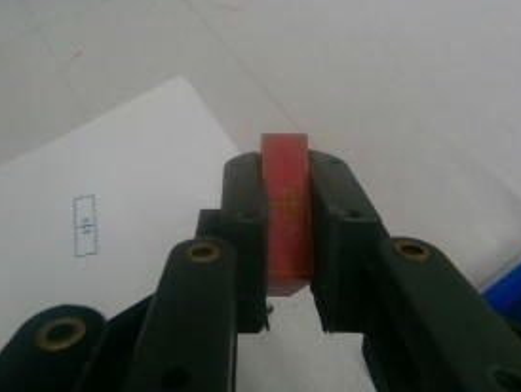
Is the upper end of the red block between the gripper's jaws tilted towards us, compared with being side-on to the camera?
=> no
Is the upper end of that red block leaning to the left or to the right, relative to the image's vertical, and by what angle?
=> to the left by 1 degree
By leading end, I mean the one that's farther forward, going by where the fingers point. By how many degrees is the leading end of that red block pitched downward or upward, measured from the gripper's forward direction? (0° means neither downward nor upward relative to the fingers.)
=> upward by 45 degrees
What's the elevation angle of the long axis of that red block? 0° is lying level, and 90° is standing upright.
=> 4 degrees
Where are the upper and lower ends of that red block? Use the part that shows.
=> (287, 133) and (291, 295)
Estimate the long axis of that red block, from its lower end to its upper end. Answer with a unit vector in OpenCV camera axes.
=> (0.01, -0.92, 0.38)
